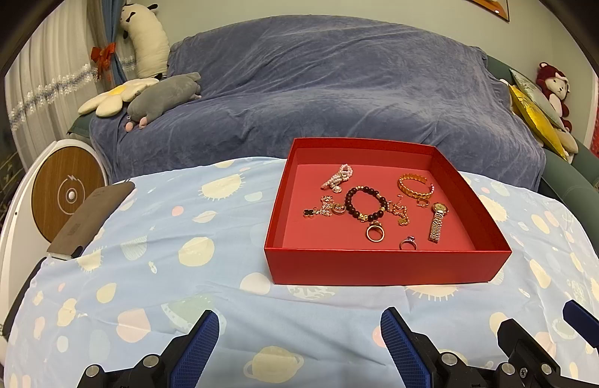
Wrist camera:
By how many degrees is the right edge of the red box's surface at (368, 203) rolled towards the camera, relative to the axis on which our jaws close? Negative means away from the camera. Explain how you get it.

Normal (right, down, forward): x=-0.07, y=-0.82, z=-0.57
Line between the fingertips: x=1.00, y=0.01, z=0.01
Result: 5

